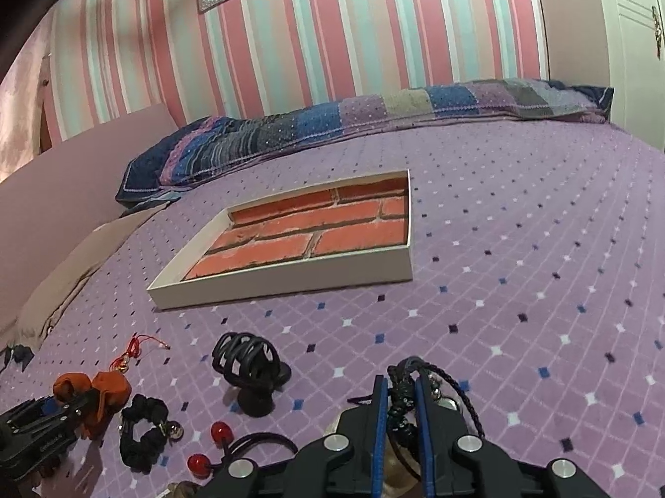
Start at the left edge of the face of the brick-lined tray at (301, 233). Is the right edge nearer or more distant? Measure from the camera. nearer
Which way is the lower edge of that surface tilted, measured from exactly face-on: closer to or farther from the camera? closer to the camera
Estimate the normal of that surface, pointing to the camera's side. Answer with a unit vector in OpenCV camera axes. x=-0.26, y=-0.84, z=-0.47
